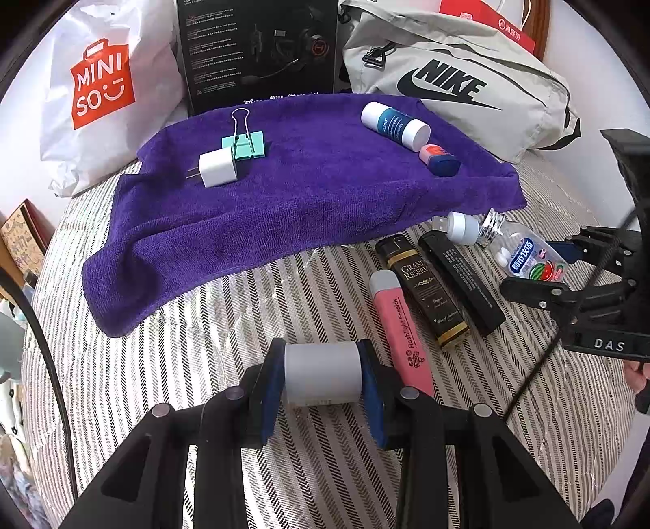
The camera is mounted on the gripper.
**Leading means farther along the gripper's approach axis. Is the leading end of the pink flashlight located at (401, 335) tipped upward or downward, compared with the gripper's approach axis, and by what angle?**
Up by 42°.

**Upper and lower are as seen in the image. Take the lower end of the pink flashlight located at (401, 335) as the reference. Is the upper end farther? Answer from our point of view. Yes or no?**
Yes.

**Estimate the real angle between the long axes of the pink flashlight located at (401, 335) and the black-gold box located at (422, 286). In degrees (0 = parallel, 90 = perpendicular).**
12°.

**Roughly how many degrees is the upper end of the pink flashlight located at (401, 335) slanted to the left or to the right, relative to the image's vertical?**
Left by 19°.

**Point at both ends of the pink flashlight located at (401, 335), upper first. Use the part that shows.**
(378, 270) and (422, 400)

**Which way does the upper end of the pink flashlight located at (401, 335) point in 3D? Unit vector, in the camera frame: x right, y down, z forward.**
x=-0.21, y=-0.79, z=0.58

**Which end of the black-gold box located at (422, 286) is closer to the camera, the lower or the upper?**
Lower.

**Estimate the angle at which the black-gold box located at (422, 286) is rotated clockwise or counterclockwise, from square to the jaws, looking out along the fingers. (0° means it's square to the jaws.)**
CCW by 33°.

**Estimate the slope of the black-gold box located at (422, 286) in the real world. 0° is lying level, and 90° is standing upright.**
1°.

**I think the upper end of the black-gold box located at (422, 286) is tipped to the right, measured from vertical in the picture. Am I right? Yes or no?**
No.

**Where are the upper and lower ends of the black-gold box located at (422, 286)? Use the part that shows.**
(386, 235) and (456, 339)

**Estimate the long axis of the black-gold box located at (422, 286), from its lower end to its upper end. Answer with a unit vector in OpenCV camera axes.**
x=-0.41, y=-0.75, z=0.52

